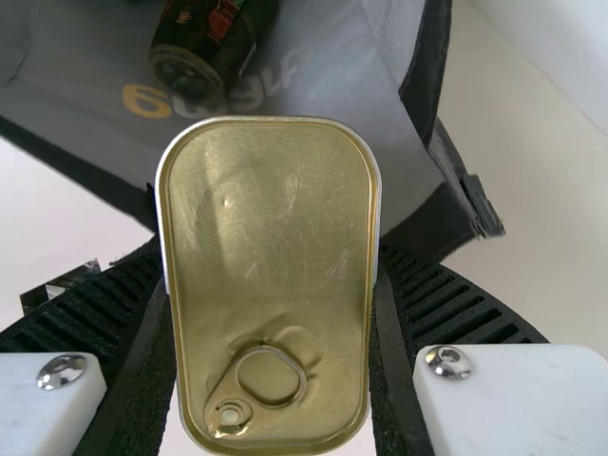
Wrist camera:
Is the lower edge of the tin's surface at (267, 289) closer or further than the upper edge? further
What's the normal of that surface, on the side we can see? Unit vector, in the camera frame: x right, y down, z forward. x=0.07, y=0.14, z=-0.99
